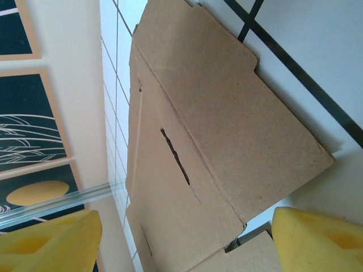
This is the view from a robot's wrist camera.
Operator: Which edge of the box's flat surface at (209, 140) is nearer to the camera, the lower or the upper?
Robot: upper
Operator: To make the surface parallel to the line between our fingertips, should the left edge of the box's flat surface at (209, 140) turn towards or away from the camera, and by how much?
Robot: turn it towards the camera by 62 degrees
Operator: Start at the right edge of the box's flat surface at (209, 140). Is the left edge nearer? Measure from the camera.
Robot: nope
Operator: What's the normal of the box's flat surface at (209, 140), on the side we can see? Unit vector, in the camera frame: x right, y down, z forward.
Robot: [-0.89, 0.21, -0.41]
